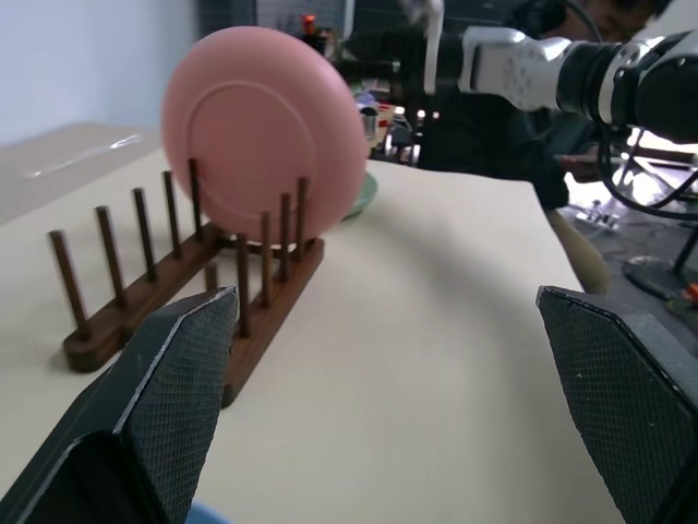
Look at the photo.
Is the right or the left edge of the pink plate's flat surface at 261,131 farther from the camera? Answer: The left edge
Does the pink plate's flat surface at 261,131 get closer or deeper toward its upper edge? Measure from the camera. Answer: Closer
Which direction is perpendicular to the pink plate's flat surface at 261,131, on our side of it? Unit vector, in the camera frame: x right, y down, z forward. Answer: (-0.20, 0.46, -0.86)
